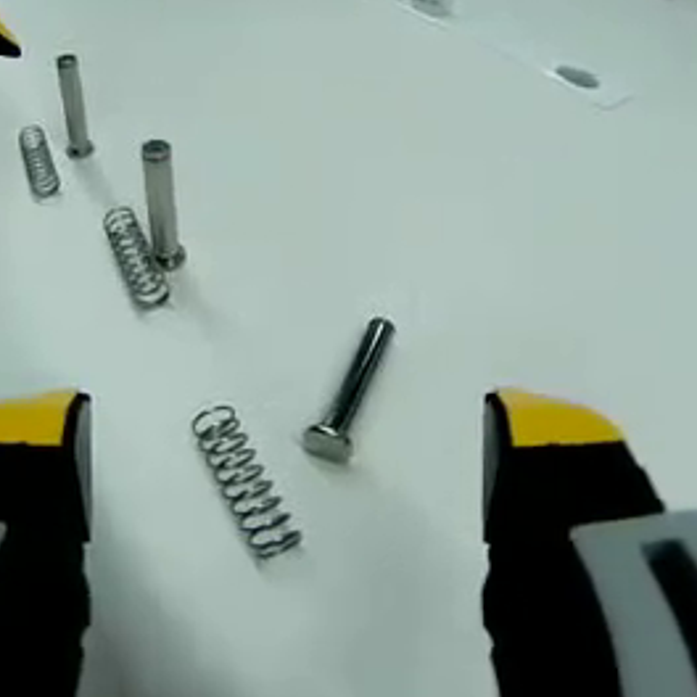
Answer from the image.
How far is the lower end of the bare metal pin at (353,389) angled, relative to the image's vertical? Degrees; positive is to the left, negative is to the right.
25
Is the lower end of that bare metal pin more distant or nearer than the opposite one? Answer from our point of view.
nearer
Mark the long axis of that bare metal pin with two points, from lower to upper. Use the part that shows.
(320,458) and (384,318)
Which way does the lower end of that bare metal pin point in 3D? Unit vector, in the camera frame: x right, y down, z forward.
(-0.32, 0.68, -0.66)
